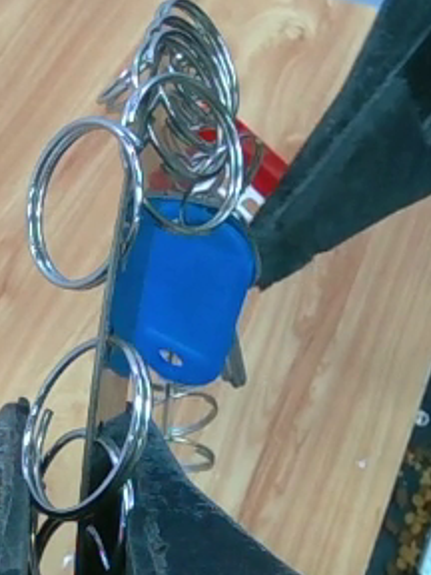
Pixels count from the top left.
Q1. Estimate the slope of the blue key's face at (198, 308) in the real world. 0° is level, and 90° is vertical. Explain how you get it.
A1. Normal (right, down, forward): (0.57, 0.37, -0.73)
Up: (0.08, -0.56, -0.82)
Result: 64 degrees

